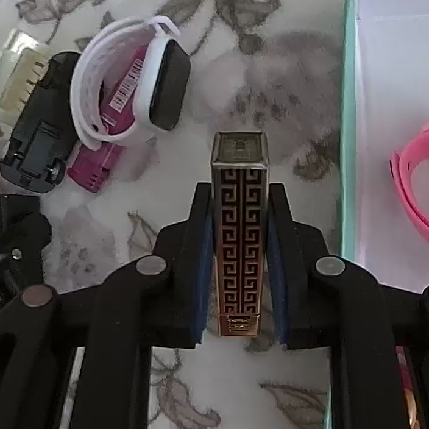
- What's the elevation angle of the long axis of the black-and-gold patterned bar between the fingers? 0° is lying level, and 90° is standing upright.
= 31 degrees
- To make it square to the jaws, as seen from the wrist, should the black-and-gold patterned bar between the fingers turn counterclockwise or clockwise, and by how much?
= 0 degrees
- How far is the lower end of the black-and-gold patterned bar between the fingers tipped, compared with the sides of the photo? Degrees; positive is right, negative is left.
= -1
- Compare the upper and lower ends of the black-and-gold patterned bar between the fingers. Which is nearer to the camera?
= the upper end
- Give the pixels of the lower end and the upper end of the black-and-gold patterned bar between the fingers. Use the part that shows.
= [237, 337] and [240, 131]
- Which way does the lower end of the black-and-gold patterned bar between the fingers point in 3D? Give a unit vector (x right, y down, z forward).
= x=0.02, y=0.84, z=0.54
